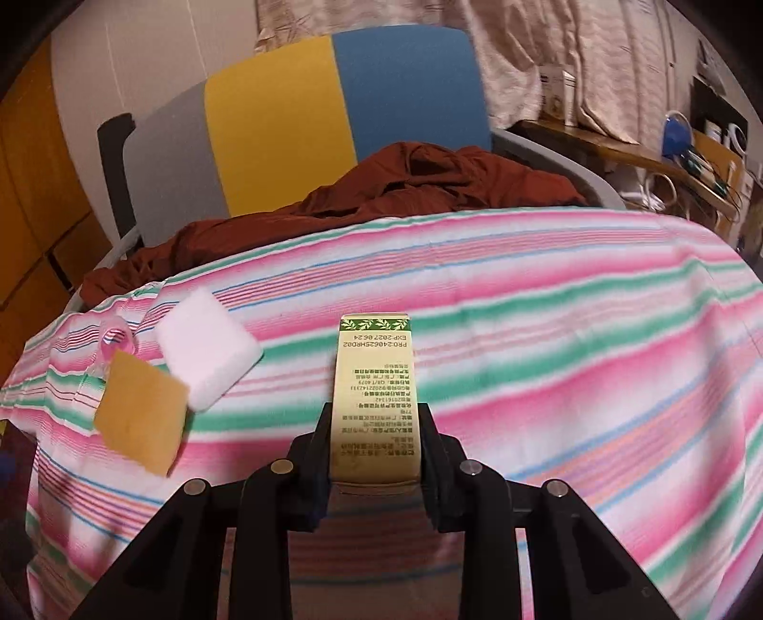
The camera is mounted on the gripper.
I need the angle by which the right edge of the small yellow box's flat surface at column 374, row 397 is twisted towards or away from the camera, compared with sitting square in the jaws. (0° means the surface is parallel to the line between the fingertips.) 2 degrees towards
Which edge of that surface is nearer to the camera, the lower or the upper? lower
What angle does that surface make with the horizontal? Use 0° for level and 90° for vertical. 8 degrees
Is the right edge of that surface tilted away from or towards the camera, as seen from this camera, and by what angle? 2 degrees towards
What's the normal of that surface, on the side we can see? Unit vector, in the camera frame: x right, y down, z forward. (-0.01, -0.69, -0.72)
